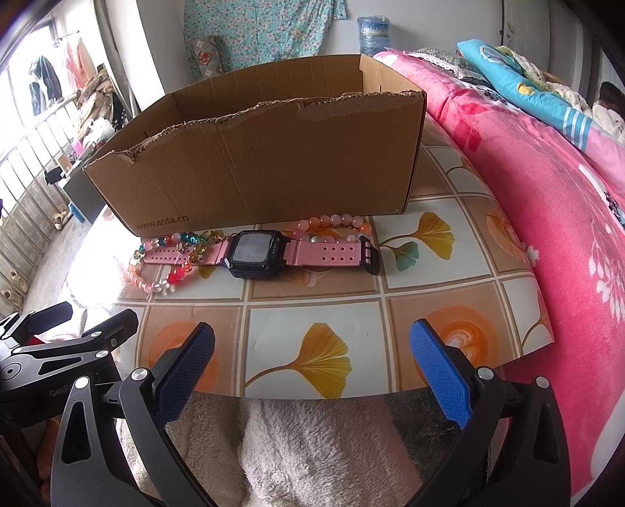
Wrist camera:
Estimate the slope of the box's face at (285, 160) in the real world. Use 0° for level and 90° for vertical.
83 deg
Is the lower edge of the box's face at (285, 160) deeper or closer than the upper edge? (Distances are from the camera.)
deeper
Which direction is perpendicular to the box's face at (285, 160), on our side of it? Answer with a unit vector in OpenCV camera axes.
x=0.06, y=0.87, z=-0.49
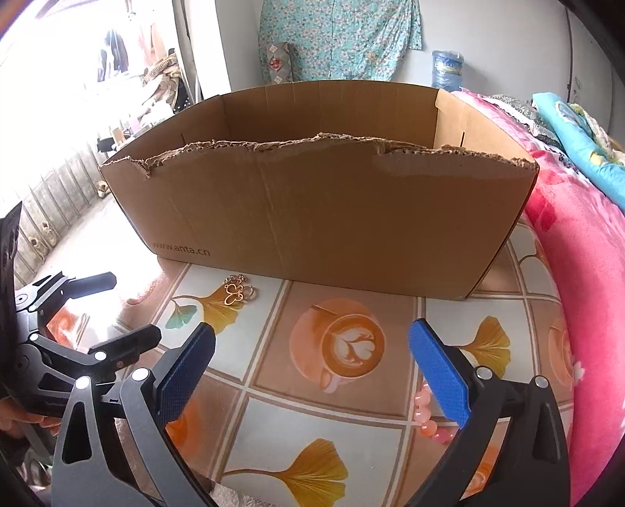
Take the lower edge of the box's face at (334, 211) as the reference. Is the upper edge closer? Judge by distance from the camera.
yep
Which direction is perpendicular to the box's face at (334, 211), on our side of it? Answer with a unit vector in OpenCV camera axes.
x=-0.22, y=0.75, z=-0.63
